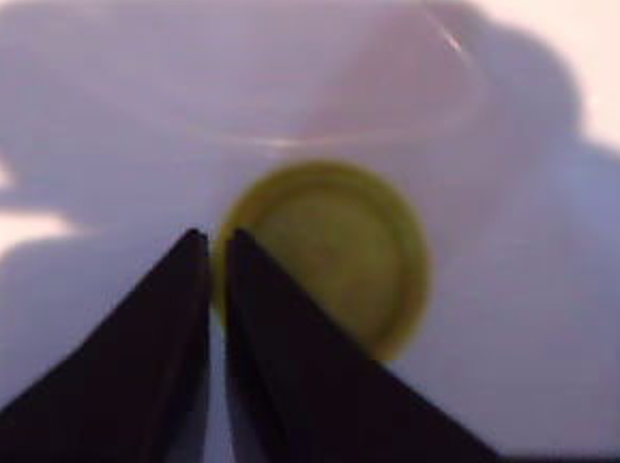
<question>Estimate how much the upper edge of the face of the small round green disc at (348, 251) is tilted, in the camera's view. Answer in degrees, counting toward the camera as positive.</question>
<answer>-7</answer>
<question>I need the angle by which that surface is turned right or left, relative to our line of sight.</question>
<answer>3° right</answer>
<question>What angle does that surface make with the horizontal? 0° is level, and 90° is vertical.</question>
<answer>4°</answer>
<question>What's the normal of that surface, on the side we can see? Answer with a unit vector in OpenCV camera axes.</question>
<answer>x=0.01, y=-0.14, z=-0.99</answer>
